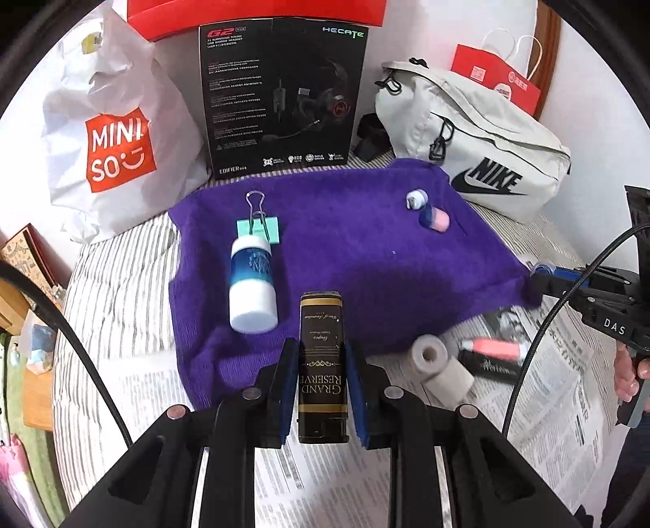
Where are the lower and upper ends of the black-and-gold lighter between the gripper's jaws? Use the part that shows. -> <321, 444> and <321, 291>
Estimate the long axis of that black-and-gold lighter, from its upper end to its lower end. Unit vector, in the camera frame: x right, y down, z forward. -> x=0.01, y=0.83, z=-0.56
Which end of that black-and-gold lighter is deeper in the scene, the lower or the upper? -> The upper end
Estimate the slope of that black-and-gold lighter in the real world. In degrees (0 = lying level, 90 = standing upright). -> 6 degrees
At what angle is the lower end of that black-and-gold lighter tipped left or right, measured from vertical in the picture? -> 0 degrees
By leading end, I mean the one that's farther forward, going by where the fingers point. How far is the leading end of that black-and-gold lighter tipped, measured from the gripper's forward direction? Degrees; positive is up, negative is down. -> 44
